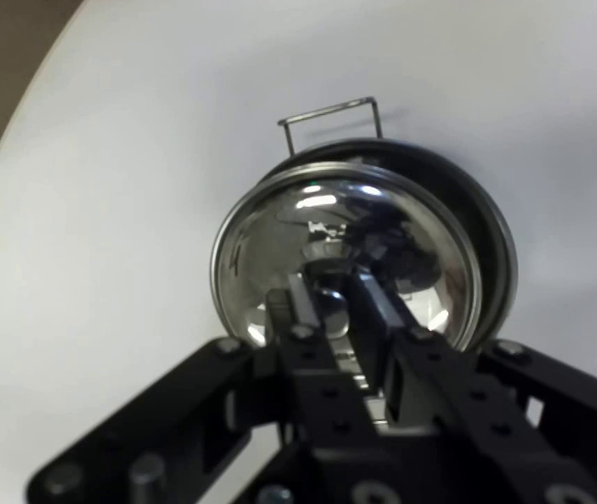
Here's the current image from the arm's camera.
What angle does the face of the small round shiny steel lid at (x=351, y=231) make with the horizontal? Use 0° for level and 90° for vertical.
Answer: 10°
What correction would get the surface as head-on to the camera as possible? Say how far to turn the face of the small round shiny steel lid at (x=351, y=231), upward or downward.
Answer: Turn it upward by 12°
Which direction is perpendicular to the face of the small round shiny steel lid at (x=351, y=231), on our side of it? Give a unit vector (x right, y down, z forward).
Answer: [-0.11, 0.25, -0.96]
